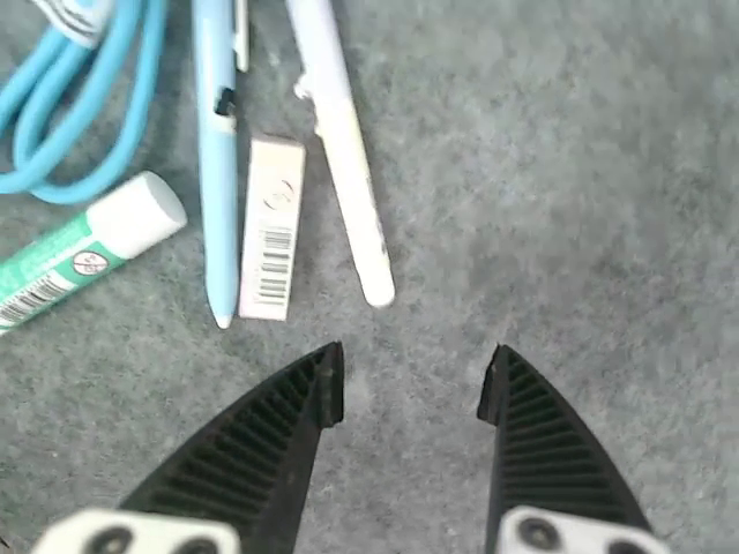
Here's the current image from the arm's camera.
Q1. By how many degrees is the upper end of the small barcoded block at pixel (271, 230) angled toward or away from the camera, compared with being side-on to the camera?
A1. Toward by 16°

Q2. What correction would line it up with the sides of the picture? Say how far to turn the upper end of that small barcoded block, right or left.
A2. Turn it left by 7°

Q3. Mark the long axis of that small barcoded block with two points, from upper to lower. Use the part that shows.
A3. (281, 138) and (261, 319)

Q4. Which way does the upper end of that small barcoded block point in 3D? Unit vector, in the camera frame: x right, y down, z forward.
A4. x=0.17, y=-0.93, z=-0.33

